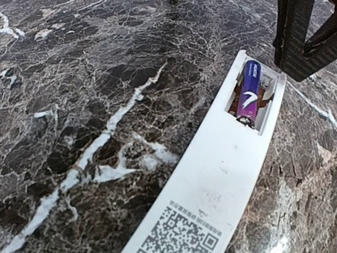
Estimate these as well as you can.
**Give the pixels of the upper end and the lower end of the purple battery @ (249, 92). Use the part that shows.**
(253, 60) and (244, 124)

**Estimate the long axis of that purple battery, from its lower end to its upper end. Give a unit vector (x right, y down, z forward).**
x=0.31, y=-0.82, z=0.49

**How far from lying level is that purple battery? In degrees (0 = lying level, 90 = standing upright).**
6 deg.

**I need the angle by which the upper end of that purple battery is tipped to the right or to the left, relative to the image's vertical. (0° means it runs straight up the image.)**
8 deg right.

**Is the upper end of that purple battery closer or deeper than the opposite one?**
Deeper.

